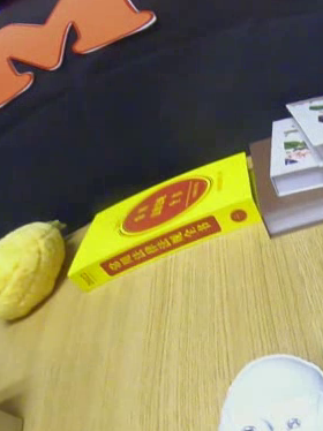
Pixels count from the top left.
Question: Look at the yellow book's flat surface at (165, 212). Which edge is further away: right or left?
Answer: left

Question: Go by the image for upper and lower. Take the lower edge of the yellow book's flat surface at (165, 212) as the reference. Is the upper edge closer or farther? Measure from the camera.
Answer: farther

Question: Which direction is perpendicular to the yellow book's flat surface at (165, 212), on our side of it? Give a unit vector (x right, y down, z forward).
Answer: [-0.49, -0.77, -0.40]

